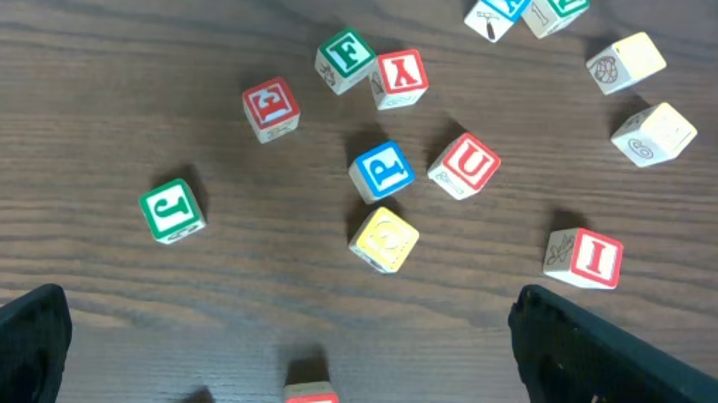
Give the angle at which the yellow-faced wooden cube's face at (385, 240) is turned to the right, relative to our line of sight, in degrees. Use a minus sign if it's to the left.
13

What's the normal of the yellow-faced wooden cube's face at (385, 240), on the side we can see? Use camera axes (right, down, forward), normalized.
[0.17, -0.14, -0.98]

